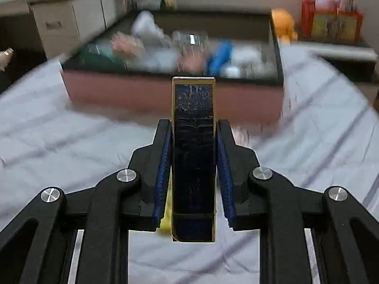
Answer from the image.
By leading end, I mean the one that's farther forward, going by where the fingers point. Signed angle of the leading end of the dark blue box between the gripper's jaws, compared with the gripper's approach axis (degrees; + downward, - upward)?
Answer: -53
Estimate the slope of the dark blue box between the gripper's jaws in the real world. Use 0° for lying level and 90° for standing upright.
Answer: 39°.
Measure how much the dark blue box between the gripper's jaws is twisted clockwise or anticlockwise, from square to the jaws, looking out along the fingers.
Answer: 0°.
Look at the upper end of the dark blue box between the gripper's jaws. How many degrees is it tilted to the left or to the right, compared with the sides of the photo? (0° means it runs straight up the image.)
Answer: 0°.
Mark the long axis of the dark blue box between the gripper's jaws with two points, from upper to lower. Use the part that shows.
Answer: column 194, row 77 and column 193, row 242
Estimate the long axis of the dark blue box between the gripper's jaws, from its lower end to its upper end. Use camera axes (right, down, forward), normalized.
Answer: [0.01, -1.00, 0.07]
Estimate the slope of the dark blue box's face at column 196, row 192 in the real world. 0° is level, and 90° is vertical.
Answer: 41°.
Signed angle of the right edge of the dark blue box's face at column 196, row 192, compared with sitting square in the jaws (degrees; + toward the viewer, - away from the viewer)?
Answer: 2
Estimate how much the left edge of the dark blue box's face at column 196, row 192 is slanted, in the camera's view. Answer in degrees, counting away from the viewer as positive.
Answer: 1
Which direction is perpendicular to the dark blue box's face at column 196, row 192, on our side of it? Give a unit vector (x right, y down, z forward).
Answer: [-0.04, -0.04, -1.00]
